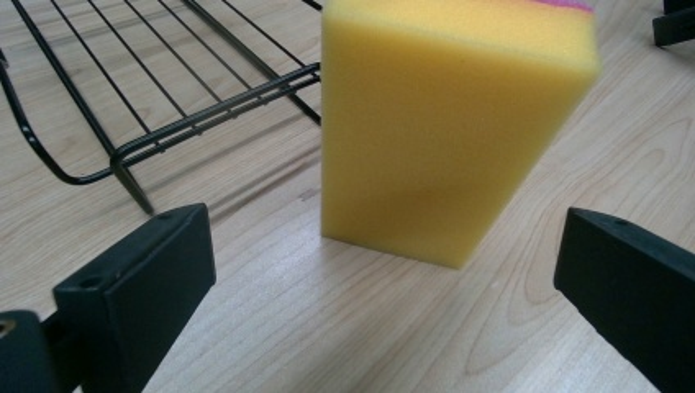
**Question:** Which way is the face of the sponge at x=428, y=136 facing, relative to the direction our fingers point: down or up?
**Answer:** Down

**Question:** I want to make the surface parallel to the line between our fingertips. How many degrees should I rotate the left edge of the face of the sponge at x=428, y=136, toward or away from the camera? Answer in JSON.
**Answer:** {"turn": "toward", "degrees": 13}

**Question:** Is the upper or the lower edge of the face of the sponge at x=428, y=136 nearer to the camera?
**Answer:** Upper

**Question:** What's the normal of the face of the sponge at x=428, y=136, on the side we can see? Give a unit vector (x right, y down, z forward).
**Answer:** x=-0.22, y=0.78, z=-0.58

